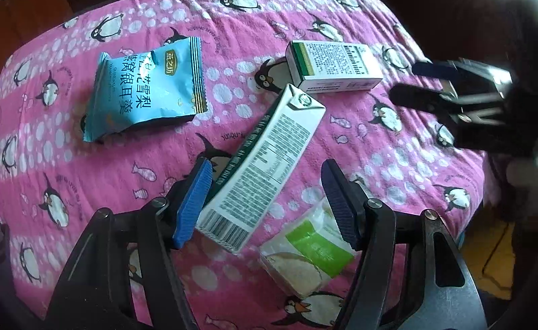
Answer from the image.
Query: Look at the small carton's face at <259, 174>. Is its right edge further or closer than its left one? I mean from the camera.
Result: Further
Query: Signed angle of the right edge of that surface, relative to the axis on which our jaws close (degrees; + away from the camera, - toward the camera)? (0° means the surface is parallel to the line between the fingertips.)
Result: 13
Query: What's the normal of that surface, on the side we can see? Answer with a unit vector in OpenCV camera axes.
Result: x=0.24, y=-0.18, z=-0.95
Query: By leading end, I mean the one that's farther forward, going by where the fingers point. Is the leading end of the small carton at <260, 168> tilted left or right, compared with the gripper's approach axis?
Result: Right
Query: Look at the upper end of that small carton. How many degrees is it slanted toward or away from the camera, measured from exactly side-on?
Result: 17 degrees away from the camera
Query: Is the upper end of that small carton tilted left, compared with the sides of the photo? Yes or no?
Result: No
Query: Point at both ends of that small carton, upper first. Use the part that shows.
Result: <306, 93> and <212, 241>
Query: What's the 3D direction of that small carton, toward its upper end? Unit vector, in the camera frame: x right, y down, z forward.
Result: x=0.50, y=-0.82, z=0.28
